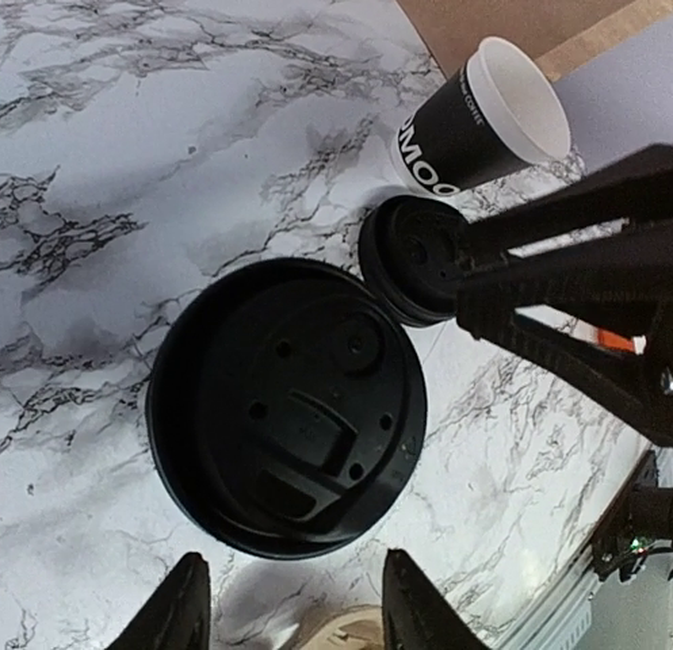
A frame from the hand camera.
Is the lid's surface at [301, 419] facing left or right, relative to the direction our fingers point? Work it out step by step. Normal (right, down, forward): [0.53, -0.19, -0.83]
Fingers: [-0.09, -0.40, 0.91]
Result: right
